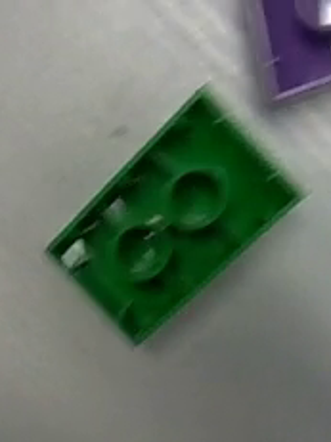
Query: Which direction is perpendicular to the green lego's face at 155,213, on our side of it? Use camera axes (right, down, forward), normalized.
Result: (-0.11, 0.03, -0.99)
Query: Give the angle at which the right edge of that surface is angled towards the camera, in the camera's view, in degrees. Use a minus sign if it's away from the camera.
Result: 7
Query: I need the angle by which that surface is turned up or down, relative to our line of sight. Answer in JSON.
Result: {"direction": "down", "degrees": 1}
